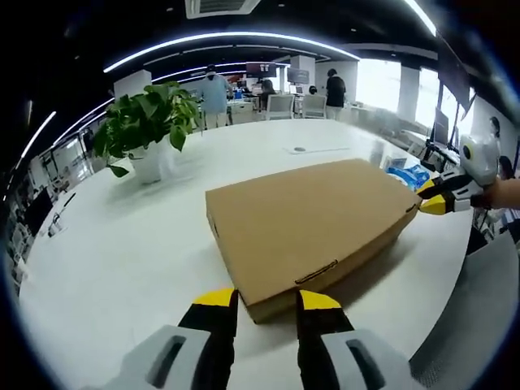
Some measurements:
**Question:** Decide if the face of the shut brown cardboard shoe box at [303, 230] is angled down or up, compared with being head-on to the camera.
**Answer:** up

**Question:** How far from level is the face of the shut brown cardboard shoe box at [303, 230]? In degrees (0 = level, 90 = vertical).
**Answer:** 1 deg

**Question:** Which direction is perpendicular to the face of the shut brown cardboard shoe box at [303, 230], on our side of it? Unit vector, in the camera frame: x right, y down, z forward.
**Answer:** x=-0.05, y=-0.81, z=-0.58

